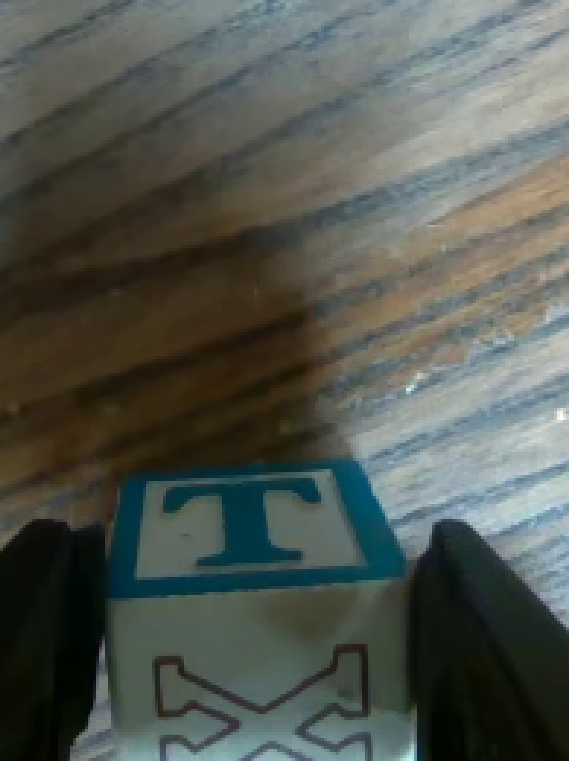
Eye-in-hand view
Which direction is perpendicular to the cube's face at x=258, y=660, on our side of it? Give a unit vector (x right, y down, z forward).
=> [0.11, 0.17, -0.98]
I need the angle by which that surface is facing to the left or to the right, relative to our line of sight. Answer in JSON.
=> {"direction": "right", "degrees": 5}
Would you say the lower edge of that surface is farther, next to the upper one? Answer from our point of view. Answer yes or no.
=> yes
